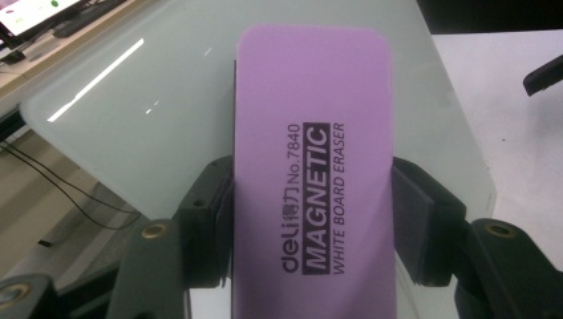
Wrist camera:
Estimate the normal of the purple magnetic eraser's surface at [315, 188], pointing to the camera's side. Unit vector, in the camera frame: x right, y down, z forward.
(0.09, -0.07, -0.99)
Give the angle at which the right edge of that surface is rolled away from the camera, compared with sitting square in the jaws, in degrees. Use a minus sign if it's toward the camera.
5
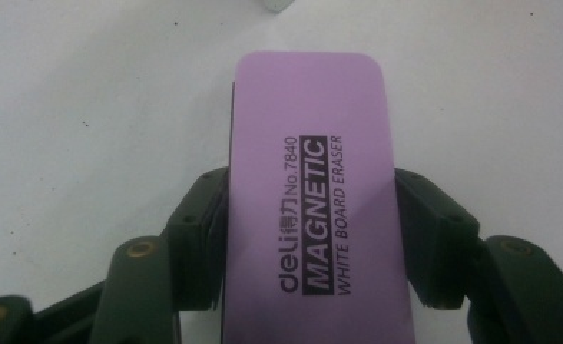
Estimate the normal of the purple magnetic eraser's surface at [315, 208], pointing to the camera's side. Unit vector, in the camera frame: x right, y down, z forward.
(0.06, -0.26, -0.96)
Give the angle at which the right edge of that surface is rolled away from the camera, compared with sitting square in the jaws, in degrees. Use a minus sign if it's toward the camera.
3
